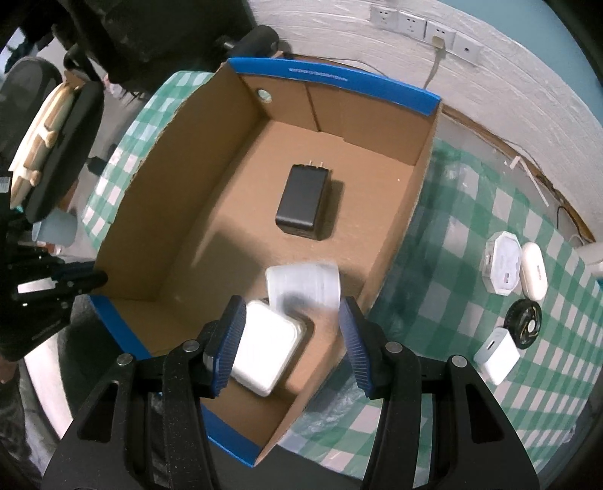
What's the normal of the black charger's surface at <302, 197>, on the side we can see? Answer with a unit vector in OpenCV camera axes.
(-0.18, -0.19, -0.96)
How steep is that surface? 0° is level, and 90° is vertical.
3°
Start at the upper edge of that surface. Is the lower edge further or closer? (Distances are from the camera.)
closer
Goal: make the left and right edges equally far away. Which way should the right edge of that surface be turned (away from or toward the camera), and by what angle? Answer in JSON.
{"turn": "away", "degrees": 11}
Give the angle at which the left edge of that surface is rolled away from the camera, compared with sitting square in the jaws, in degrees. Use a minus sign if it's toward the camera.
13
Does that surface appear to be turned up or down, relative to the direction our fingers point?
up
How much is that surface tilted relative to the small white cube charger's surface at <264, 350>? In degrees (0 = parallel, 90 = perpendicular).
4°
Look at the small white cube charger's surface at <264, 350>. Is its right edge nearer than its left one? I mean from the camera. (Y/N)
Y
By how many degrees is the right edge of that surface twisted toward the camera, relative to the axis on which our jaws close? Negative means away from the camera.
14
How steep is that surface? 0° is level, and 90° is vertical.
3°
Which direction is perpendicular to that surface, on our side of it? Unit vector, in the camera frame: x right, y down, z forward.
(-0.20, -0.25, -0.95)
